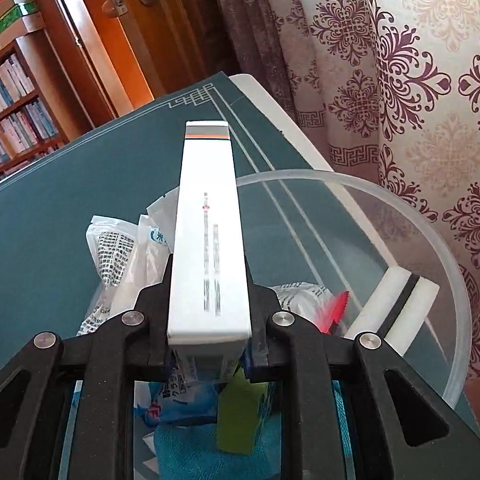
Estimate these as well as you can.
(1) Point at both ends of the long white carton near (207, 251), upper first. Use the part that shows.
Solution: (204, 121) and (210, 380)
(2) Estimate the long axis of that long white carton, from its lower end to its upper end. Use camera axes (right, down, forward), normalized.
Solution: x=-0.09, y=-0.82, z=0.56
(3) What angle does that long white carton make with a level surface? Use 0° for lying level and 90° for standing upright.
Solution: 5 deg.
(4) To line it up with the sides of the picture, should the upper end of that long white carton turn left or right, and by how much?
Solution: Turn it 1 deg right.
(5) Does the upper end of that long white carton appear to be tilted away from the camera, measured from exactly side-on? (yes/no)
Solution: Yes.
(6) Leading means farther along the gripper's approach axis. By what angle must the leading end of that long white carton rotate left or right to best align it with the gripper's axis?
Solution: Turn it 1 deg right.
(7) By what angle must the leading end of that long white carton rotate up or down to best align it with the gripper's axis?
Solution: Turn it 30 deg down.
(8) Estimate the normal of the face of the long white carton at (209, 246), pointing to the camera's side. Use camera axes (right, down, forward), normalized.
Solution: x=0.07, y=-0.58, z=-0.81
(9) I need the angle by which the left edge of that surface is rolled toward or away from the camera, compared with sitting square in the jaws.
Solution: 2 deg away.
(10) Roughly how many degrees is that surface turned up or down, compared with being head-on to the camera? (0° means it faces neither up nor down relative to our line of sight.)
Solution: 34 deg up.
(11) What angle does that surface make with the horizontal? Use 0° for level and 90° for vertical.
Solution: 18 deg.
